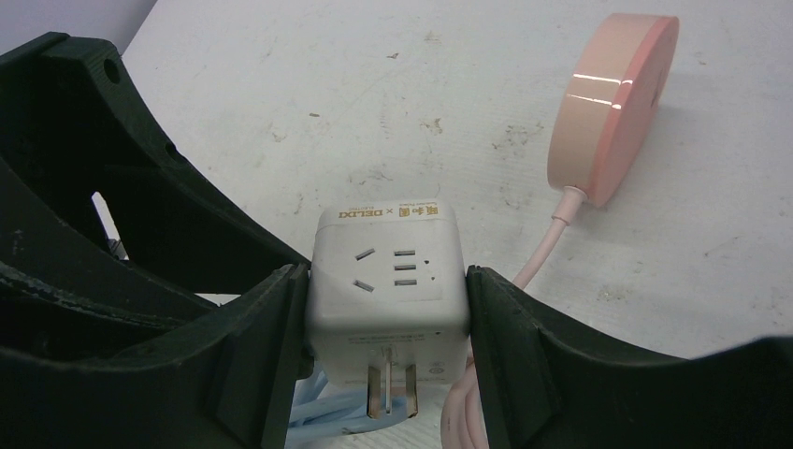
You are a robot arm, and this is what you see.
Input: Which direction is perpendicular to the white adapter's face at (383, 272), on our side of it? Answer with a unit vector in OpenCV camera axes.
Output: x=-0.08, y=-0.66, z=-0.75
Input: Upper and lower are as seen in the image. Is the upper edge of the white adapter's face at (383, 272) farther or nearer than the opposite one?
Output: Farther
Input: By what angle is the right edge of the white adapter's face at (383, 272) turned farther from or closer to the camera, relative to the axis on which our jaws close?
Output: Closer to the camera by 5 degrees
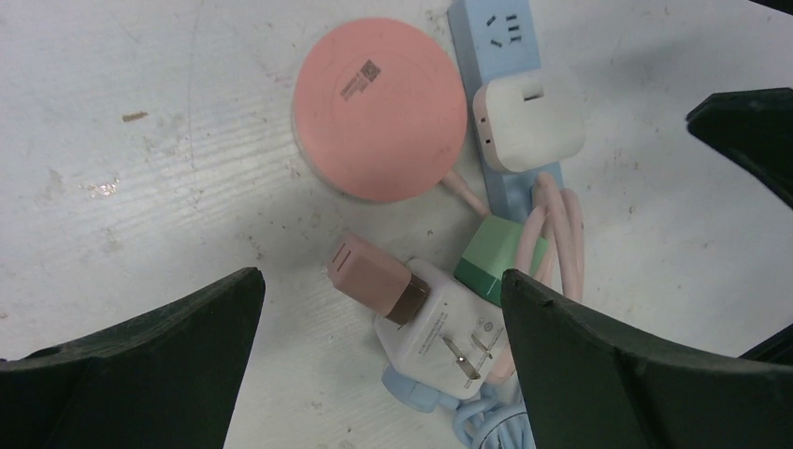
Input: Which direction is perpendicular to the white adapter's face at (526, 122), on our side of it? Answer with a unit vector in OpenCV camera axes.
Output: x=0.28, y=0.05, z=-0.96
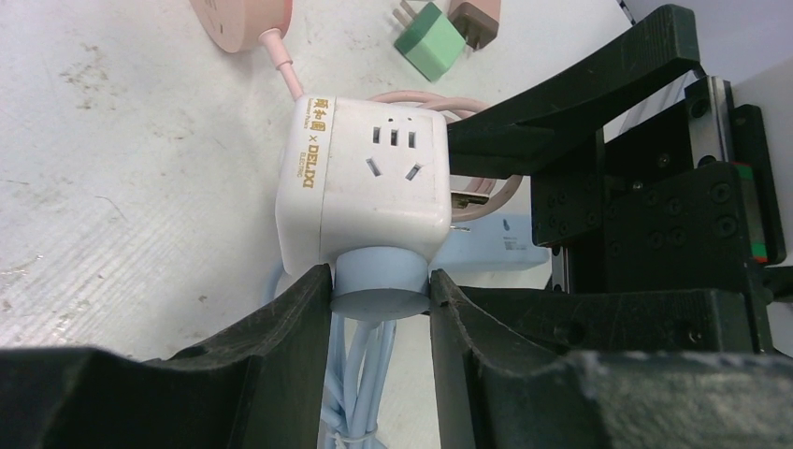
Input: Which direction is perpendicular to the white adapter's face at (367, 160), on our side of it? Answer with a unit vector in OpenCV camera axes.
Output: x=0.15, y=-0.46, z=-0.87
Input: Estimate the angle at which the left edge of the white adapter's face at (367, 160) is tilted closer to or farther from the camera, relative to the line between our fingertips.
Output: Closer to the camera by 9 degrees
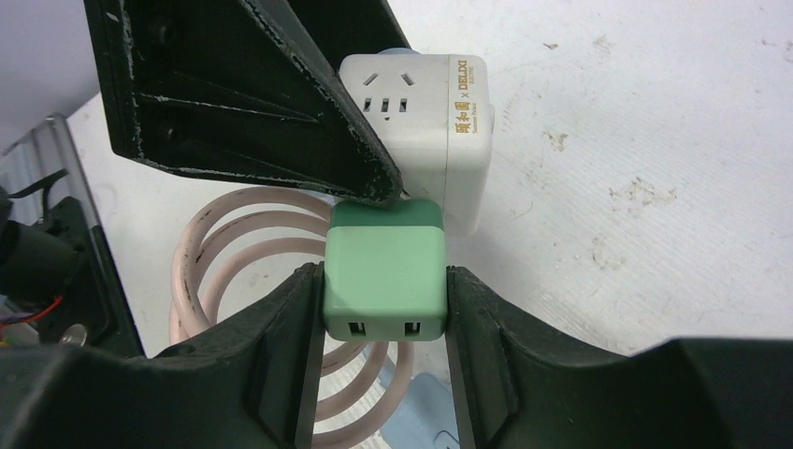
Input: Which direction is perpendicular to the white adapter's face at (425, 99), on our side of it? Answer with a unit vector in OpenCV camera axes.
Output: x=-0.02, y=-0.51, z=-0.86
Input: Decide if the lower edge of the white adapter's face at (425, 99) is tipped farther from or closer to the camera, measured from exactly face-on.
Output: Closer to the camera
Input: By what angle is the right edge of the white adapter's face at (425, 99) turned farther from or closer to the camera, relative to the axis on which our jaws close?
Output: Closer to the camera by 2 degrees
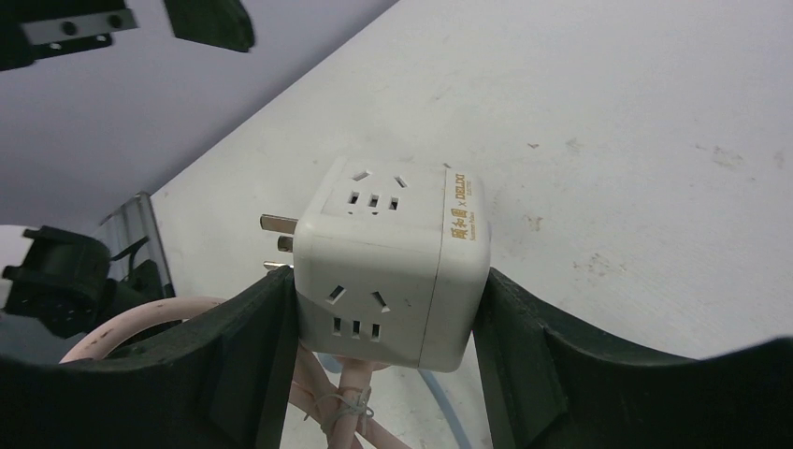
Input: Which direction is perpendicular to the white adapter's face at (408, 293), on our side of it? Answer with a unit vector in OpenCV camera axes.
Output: x=-0.13, y=0.48, z=-0.87
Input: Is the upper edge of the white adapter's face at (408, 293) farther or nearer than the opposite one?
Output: Nearer
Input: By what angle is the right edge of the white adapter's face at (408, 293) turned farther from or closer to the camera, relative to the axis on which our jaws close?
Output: Closer to the camera by 8 degrees
